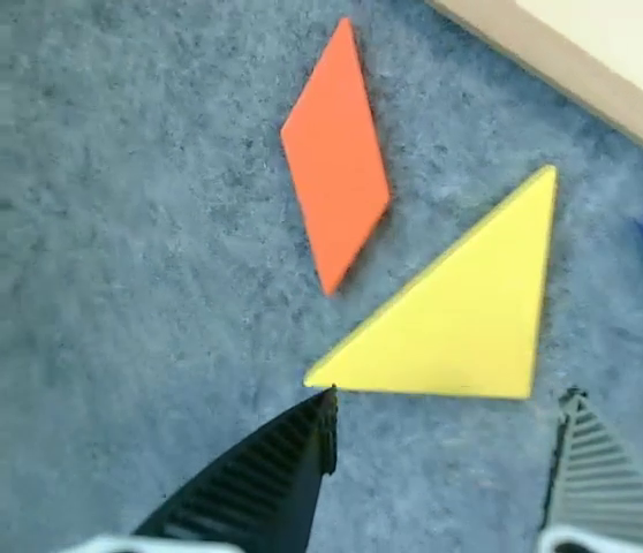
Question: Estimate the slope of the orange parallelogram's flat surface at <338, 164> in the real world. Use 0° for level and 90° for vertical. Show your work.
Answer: Normal (right, down, forward): (-0.18, 0.33, -0.93)
Up: (-0.19, 0.37, -0.91)
Result: 3 degrees

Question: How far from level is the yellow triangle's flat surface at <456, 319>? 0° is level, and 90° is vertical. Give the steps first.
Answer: Normal (right, down, forward): (-0.20, 0.38, -0.90)
Up: (-0.19, 0.37, -0.91)
Result: 1 degree

